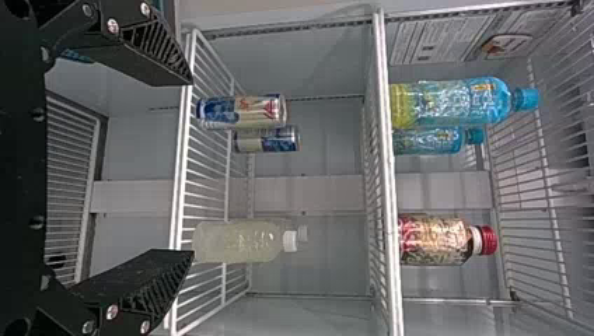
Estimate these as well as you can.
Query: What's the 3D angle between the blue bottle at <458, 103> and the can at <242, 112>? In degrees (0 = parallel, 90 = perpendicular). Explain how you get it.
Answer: Ends: right <538, 99>; left <391, 106>
Axis, left to right (right, down, forward): (0.99, -0.03, -0.11)
Other ends: right <286, 111>; left <195, 113>
Other axis, left to right: (0.99, 0.00, -0.13)
Result: 2°
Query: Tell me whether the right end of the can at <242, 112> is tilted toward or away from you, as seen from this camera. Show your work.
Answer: Ends: right <286, 111>; left <195, 113>
Axis, left to right (right, down, forward): (0.99, 0.00, -0.13)
Result: Toward
